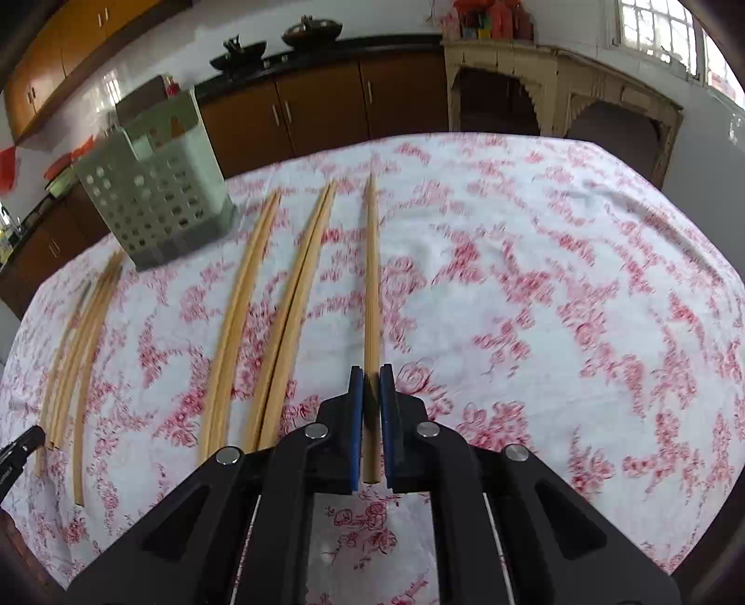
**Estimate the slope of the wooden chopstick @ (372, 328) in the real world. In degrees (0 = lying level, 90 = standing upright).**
1°

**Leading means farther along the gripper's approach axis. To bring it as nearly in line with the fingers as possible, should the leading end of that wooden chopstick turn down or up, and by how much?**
turn it 34° down

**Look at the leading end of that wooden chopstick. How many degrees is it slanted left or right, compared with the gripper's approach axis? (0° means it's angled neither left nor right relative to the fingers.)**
0°

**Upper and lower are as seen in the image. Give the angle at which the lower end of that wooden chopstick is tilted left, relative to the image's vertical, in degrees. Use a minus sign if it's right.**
0

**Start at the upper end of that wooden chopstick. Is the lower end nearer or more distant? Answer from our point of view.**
nearer

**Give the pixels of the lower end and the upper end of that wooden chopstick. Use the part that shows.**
(372, 483) and (372, 172)

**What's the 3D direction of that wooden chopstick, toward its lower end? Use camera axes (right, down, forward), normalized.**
(0.00, 0.75, -0.66)

